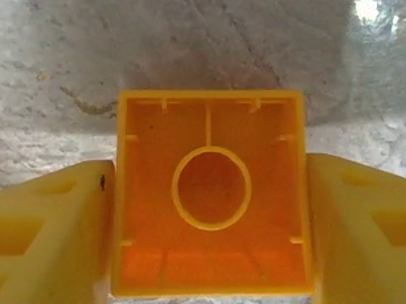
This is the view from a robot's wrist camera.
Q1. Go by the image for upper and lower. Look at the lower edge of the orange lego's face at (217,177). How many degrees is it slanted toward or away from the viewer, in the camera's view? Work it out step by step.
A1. Normal (right, down, forward): (0.01, 0.13, -0.99)
Result: away by 10 degrees

